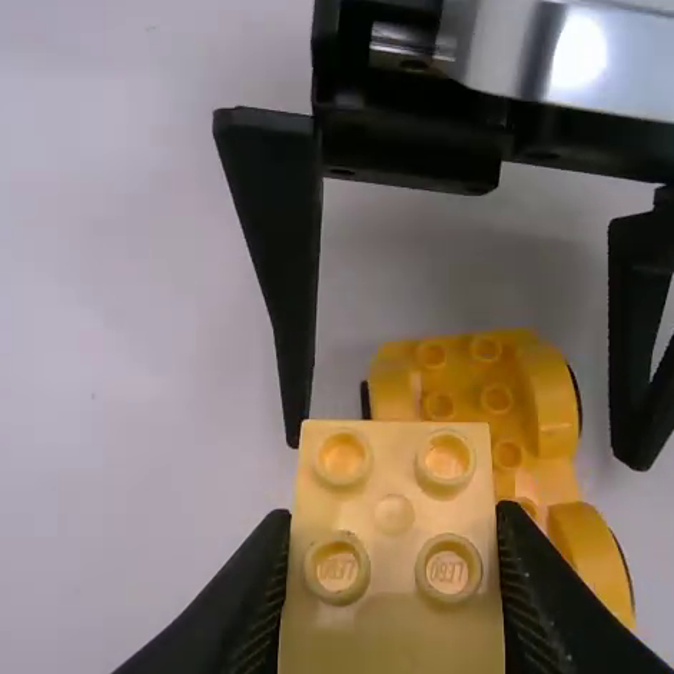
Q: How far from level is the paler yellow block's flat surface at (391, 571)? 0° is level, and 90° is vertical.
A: 2 degrees.
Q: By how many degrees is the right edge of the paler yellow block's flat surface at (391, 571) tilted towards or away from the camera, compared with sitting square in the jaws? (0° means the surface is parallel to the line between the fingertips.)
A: 0 degrees.
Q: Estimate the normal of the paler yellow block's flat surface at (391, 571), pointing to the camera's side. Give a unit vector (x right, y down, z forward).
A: (-0.10, -0.47, -0.88)
